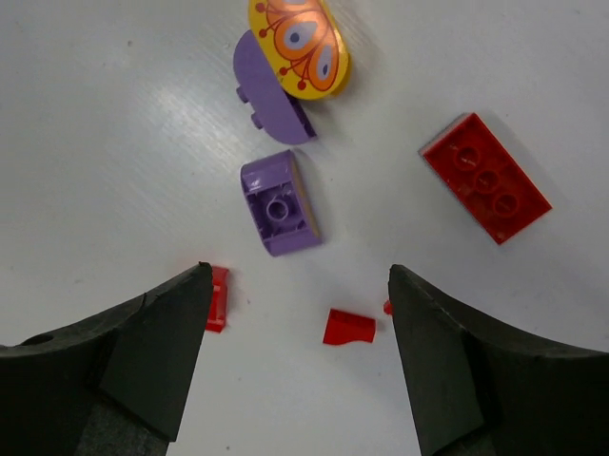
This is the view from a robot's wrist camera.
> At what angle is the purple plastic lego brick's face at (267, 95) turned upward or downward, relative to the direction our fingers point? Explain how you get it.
Normal (right, down, forward): x=-0.17, y=0.29, z=-0.94
Fingers: x=0.02, y=-0.77, z=0.64
Result: Upward by 34 degrees
